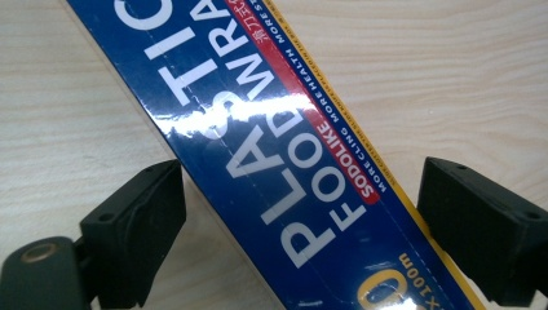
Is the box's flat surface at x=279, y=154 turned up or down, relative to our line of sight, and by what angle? 7° up.
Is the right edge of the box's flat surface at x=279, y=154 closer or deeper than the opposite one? Deeper.
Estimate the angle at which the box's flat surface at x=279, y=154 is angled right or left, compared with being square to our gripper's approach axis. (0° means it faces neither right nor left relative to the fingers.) 13° right.
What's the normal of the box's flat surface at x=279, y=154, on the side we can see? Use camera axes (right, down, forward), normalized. (0.21, -0.12, -0.97)
